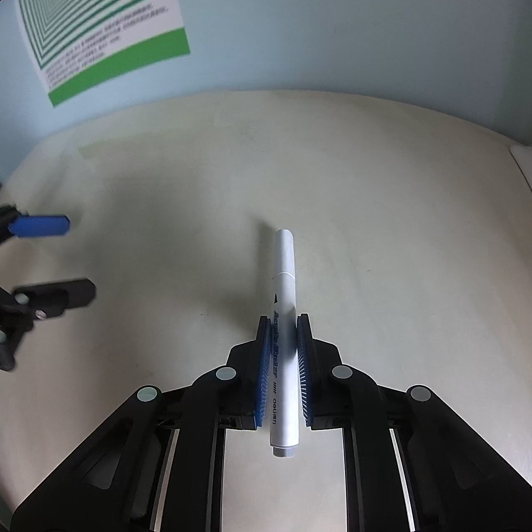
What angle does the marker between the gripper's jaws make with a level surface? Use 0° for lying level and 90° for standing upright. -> 6 deg
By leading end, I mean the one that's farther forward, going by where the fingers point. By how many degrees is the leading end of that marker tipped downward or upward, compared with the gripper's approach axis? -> 38 deg up
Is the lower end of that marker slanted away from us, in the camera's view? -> Nope
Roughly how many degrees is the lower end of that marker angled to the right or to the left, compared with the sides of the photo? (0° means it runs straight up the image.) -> 0 deg
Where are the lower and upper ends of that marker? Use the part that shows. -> (284,456) and (284,229)
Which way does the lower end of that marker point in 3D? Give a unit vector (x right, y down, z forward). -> x=-0.04, y=0.81, z=-0.58
